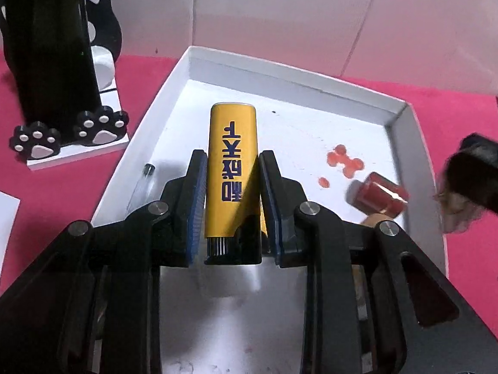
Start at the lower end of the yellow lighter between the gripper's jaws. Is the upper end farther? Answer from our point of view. Yes
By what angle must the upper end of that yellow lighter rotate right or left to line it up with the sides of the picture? 0°
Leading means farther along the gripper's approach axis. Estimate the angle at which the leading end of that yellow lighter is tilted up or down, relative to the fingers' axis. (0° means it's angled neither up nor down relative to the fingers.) 42° up
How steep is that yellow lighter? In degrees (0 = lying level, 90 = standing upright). 11°
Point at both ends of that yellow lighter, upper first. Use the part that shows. 233,103 and 234,264
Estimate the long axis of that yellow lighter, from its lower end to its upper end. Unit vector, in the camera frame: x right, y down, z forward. x=-0.03, y=-0.97, z=0.23
